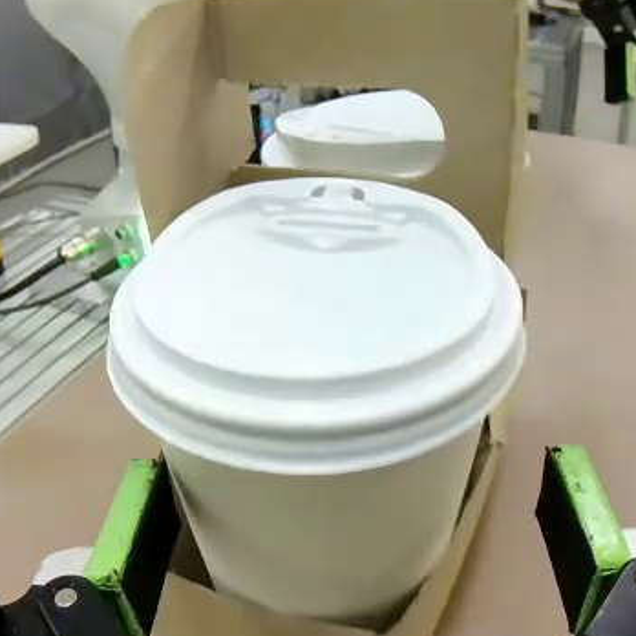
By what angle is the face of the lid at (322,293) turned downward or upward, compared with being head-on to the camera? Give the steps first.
Normal (right, down, forward): (-0.06, -0.76, -0.65)
Result: 52° up
